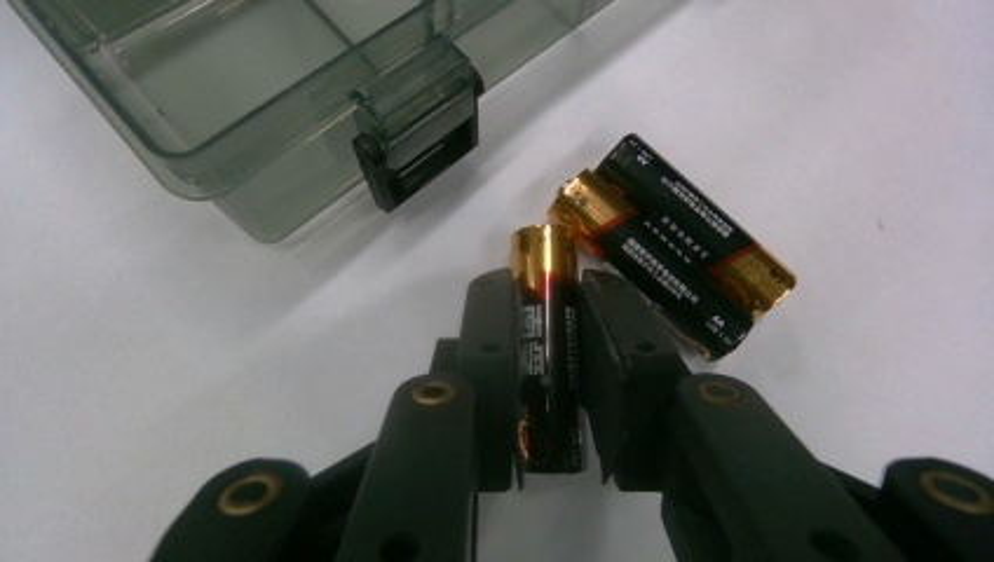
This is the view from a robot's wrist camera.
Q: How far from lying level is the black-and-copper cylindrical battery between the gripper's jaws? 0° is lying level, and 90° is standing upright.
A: 2 degrees.
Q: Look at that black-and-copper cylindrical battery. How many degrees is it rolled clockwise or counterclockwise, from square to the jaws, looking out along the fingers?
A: 3 degrees counterclockwise.
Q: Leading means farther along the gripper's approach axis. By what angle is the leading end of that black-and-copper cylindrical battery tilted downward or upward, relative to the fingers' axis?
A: 61 degrees upward.
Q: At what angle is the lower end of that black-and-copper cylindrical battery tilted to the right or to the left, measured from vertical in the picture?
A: 4 degrees to the right.
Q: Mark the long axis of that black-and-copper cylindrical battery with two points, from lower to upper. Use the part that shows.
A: column 557, row 472 and column 542, row 225
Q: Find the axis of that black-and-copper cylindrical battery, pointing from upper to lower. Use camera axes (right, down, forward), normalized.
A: (0.04, 0.98, -0.20)
